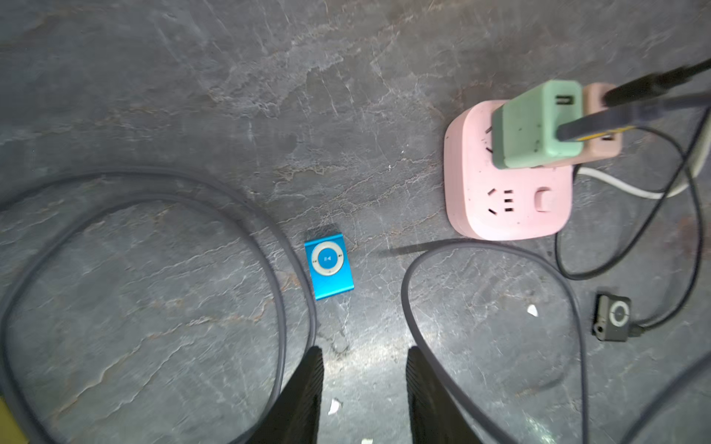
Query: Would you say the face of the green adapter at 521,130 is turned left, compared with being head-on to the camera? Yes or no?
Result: Yes
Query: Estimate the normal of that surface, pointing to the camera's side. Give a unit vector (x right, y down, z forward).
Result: [-0.99, 0.00, -0.15]
